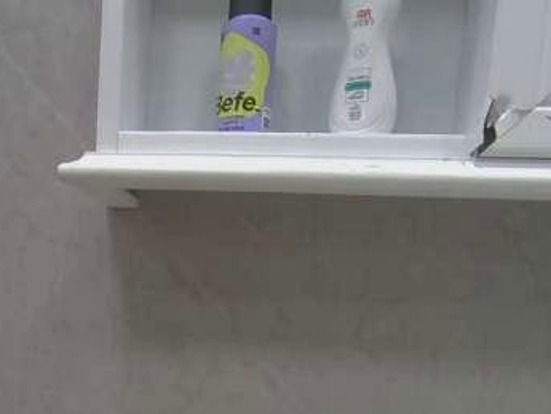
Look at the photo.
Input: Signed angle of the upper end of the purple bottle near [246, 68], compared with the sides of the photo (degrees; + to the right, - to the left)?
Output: 3
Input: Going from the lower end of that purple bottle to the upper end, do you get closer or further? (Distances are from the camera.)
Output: further
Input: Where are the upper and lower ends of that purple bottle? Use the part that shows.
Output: [249, 0] and [242, 131]
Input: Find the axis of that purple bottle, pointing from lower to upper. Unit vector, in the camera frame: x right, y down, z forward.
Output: (0.03, -0.98, 0.18)
